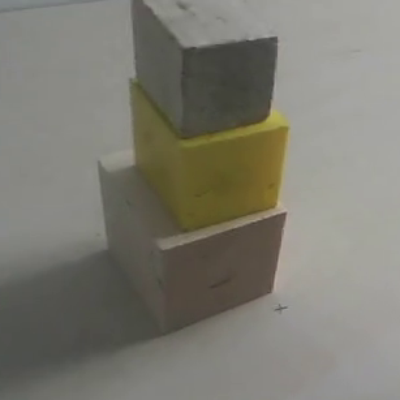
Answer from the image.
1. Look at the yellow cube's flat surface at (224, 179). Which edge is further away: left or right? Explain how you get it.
Normal (right, down, forward): x=0.41, y=0.64, z=-0.65
Result: right
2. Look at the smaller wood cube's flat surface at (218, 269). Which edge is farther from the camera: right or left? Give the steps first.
Normal (right, down, forward): x=0.45, y=0.63, z=-0.63
Result: right
